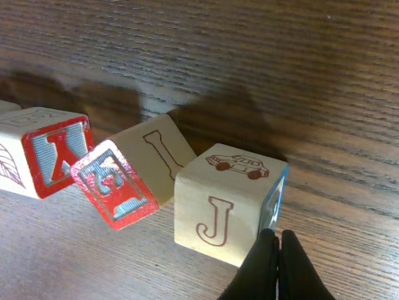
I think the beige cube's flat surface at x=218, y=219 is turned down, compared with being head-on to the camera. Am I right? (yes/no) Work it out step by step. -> Normal (right, down, forward): x=-0.49, y=0.36, z=-0.79
Result: Yes.
